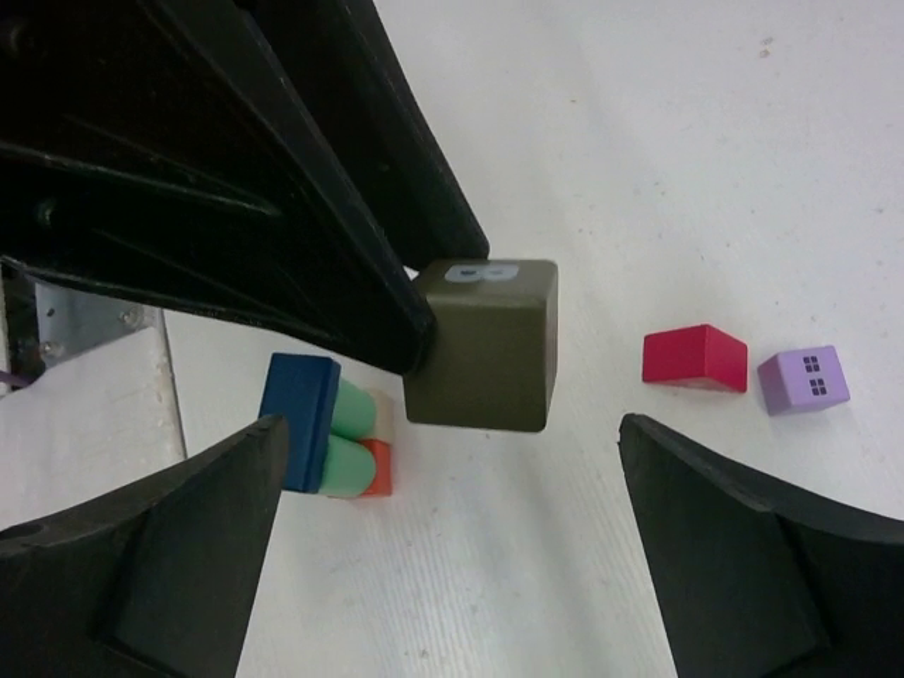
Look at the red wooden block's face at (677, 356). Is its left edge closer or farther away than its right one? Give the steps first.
Normal (right, down, forward): [-0.81, -0.31, -0.50]
Result: Farther away.
